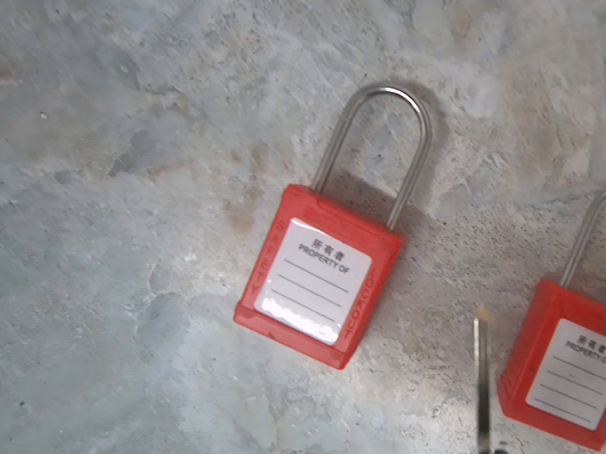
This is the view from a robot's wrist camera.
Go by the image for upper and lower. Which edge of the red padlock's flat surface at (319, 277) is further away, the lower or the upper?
The lower edge.
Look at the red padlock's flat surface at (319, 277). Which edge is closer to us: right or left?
The right edge.
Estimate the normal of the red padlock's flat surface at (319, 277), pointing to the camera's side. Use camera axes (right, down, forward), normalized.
x=-0.33, y=0.07, z=-0.94
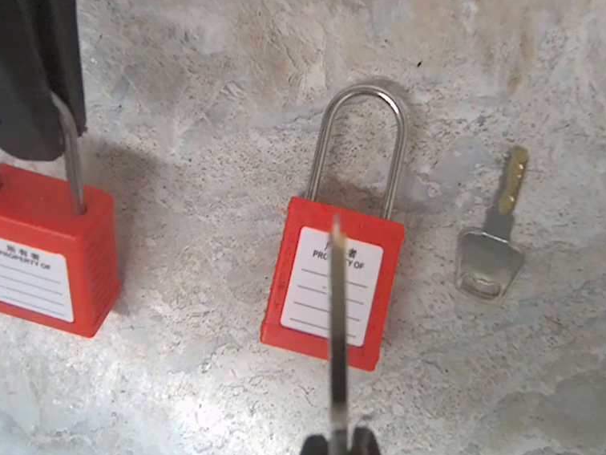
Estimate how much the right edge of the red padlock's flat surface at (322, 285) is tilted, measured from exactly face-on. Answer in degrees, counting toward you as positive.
1
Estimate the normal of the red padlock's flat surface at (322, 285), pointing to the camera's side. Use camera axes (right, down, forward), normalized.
x=-0.05, y=0.04, z=-1.00
